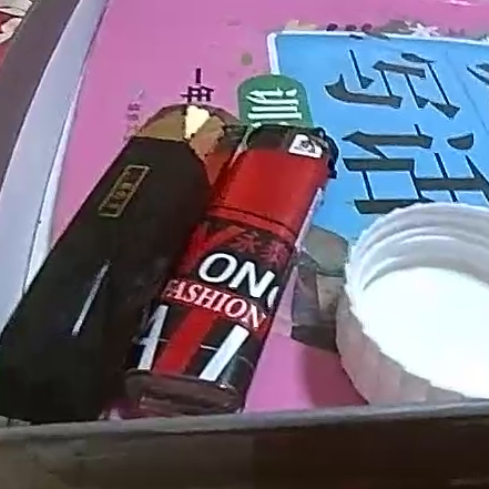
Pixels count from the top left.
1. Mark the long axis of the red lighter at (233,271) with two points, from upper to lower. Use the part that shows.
(300,122) and (176,424)
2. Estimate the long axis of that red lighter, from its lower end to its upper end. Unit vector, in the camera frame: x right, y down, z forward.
x=0.28, y=-0.67, z=0.68
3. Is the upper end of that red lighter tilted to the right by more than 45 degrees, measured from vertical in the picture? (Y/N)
N
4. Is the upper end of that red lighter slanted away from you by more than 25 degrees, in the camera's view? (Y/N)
Y
